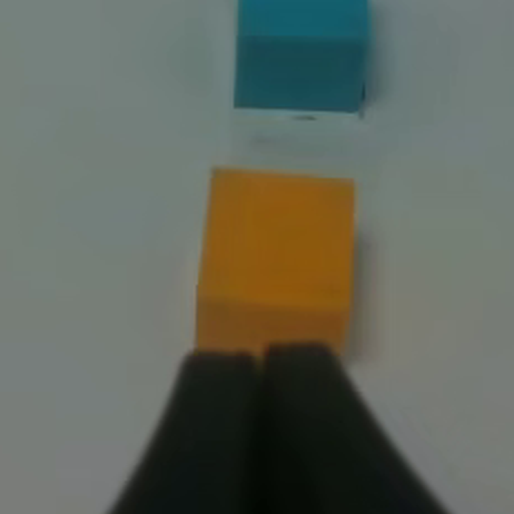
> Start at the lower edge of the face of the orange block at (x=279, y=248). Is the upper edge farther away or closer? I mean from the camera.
farther away
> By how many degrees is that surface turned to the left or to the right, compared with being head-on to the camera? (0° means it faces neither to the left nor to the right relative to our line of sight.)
right by 5°
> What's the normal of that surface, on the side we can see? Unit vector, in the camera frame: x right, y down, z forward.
x=0.06, y=-0.43, z=-0.90
